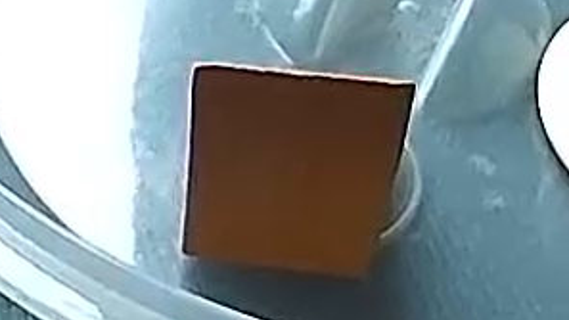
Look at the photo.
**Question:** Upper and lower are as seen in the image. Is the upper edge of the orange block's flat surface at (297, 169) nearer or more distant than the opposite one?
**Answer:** Nearer.

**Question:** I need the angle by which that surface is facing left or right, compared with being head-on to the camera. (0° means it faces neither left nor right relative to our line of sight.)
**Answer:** 4° left.

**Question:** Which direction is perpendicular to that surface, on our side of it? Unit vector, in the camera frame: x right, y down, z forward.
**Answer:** [-0.05, 0.71, -0.70]

